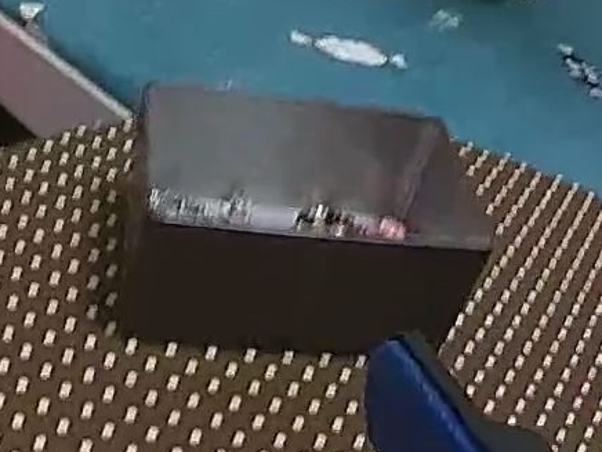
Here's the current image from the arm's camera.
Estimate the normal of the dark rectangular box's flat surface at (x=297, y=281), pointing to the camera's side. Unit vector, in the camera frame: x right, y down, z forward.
x=0.15, y=0.65, z=-0.74
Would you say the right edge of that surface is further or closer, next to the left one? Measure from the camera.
Further
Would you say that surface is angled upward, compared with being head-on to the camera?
Nope
